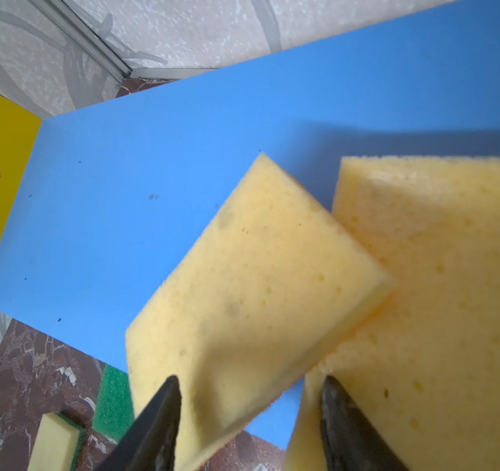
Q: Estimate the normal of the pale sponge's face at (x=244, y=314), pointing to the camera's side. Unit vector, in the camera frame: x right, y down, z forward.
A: [-0.61, -0.37, -0.70]
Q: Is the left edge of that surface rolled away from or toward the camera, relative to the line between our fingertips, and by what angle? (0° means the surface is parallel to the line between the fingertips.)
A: 38° away.
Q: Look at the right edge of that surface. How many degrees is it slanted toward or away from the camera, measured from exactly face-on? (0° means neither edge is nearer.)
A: 39° toward.
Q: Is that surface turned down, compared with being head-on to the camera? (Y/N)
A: N
